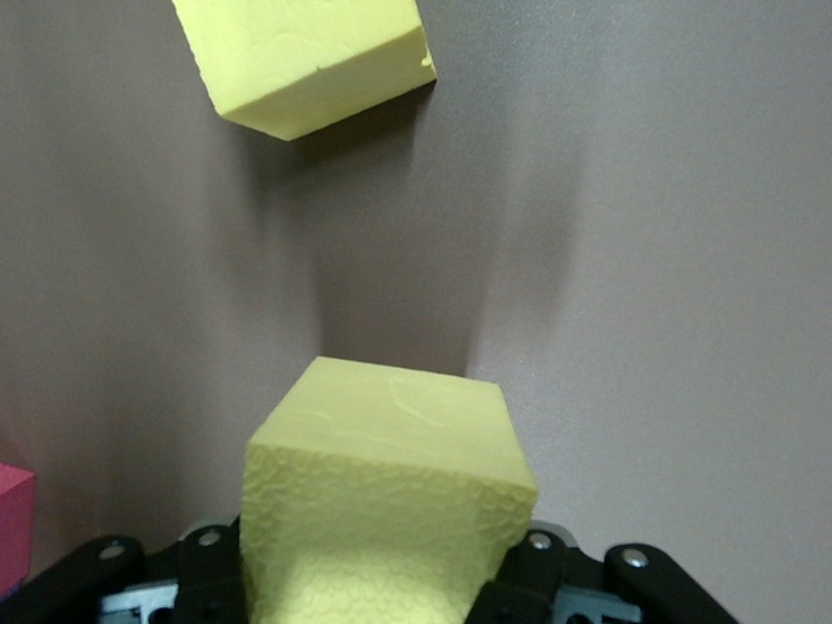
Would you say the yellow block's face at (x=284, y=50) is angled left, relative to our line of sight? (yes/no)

Yes

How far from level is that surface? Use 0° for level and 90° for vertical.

1°

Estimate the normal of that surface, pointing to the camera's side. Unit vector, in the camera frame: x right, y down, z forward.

[-0.10, 0.22, -0.97]

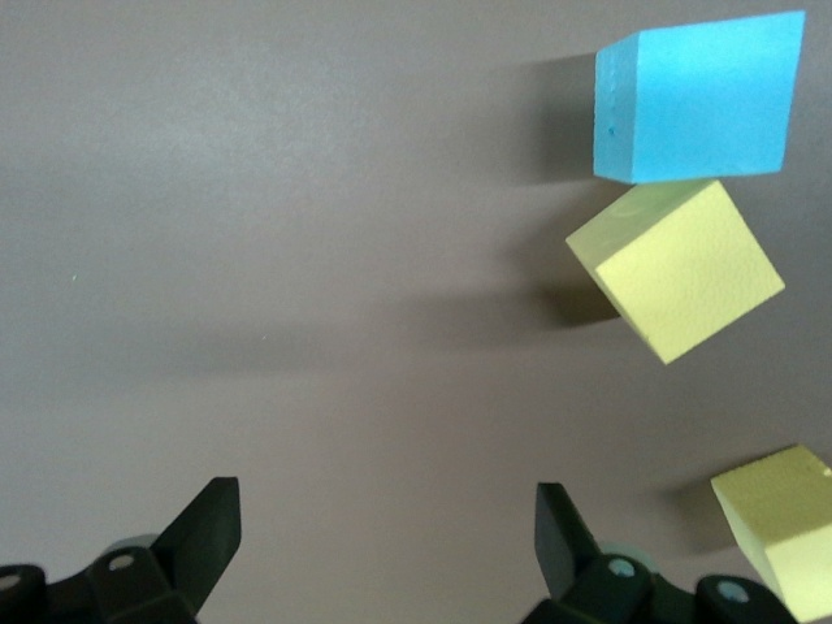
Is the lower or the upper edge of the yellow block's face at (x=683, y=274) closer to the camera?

The upper edge

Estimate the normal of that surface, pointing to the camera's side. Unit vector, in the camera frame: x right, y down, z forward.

[-0.07, 0.33, -0.94]

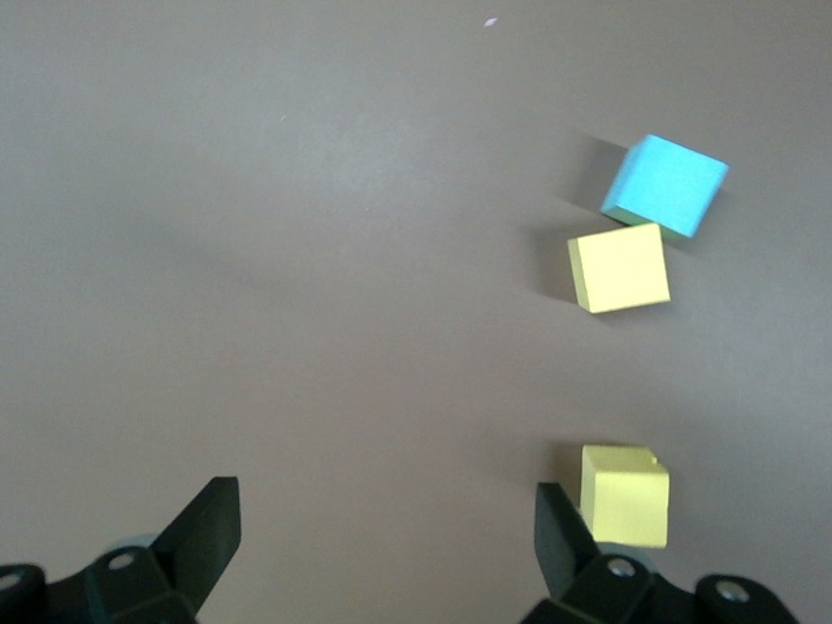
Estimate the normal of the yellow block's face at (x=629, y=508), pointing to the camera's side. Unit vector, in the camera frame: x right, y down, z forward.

[-0.15, 0.10, -0.98]

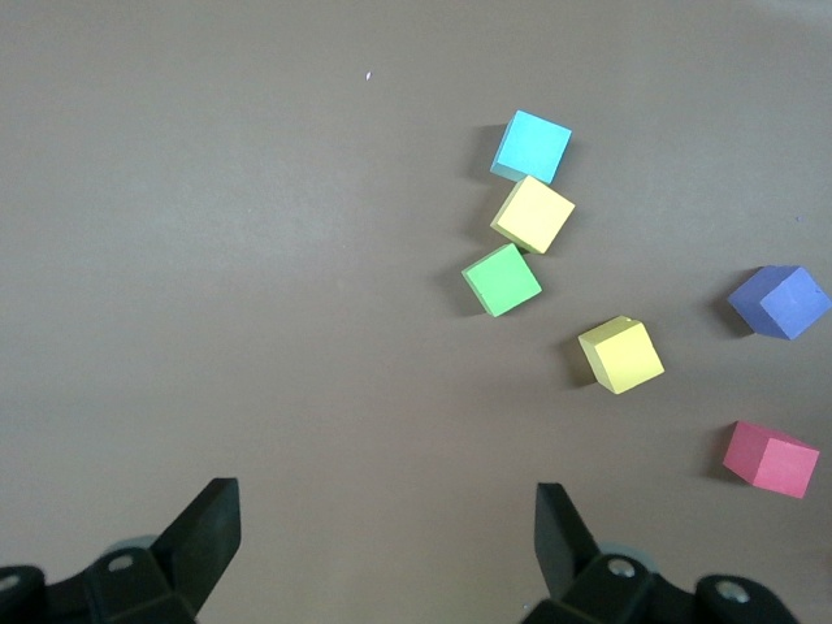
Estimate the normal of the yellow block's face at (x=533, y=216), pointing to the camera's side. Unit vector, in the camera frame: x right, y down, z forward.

[-0.03, 0.11, -0.99]

